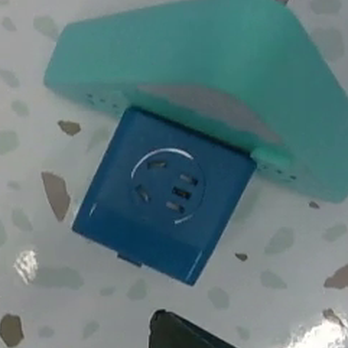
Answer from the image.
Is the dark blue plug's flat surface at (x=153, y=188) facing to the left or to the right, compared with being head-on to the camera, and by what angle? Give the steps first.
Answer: Normal (right, down, forward): (0.07, -0.07, -0.99)
Result: right by 2 degrees
